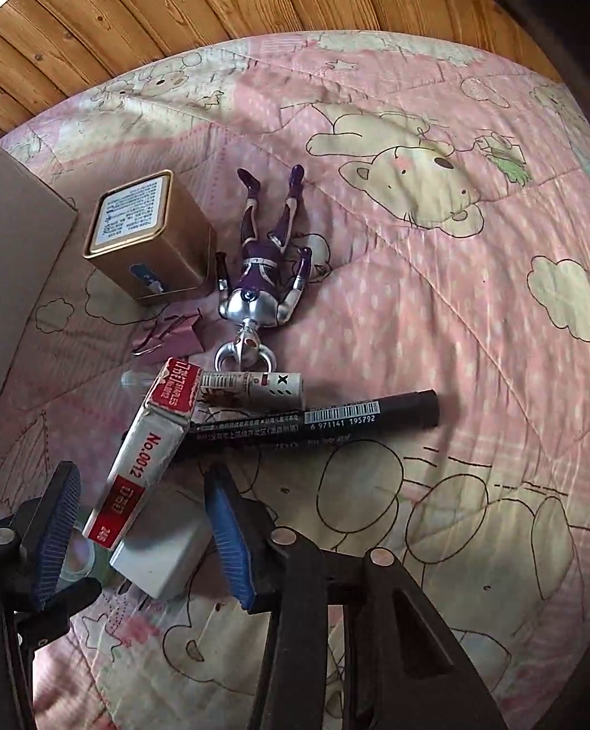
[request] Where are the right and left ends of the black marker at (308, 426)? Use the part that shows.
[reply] (439, 405) and (174, 440)
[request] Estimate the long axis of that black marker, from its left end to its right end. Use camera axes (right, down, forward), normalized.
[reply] [0.98, -0.17, -0.09]
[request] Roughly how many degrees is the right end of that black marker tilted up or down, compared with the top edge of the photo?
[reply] Up by 8 deg.
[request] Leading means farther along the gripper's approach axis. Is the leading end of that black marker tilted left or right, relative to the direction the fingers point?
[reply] Left.
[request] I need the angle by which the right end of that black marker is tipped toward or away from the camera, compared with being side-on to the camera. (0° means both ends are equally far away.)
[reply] Toward by 5 deg.
